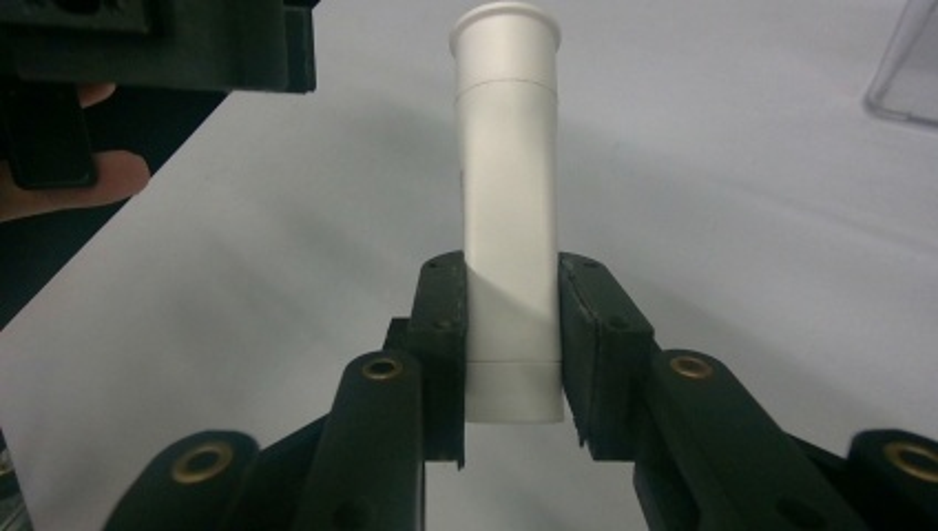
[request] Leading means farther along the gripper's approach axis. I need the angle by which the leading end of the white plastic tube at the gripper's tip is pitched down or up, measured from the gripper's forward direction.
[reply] up by 66 deg
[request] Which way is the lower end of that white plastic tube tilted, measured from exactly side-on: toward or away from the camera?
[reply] toward
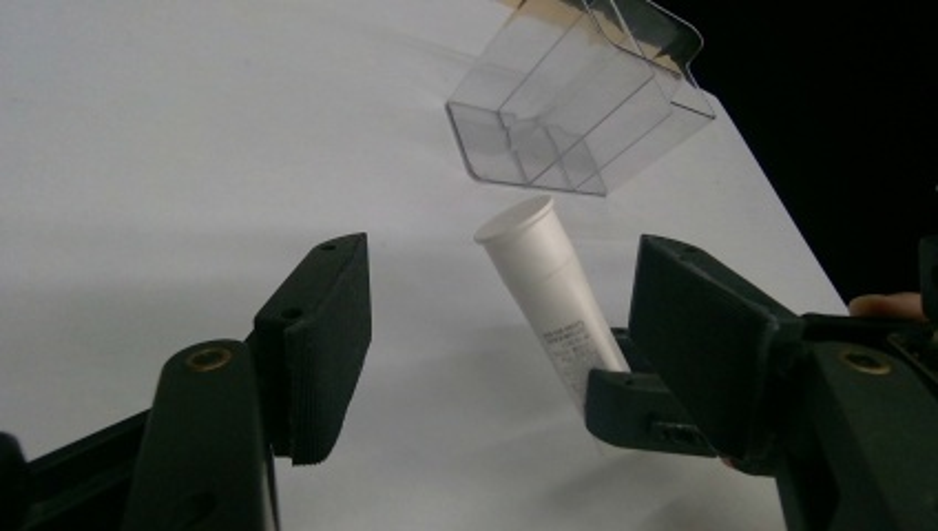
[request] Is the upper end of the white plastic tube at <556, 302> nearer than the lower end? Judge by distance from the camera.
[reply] yes
